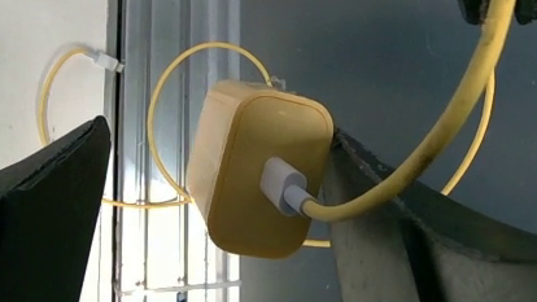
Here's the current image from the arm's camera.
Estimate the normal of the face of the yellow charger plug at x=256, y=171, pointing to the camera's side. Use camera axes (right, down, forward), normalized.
x=0.22, y=0.25, z=-0.94
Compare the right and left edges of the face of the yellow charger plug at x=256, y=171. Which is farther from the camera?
the right edge
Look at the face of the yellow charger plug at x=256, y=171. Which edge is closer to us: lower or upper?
the upper edge
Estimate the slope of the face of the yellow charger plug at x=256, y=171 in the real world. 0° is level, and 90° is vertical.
16°
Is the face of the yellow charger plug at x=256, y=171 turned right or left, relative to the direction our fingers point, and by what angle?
14° right
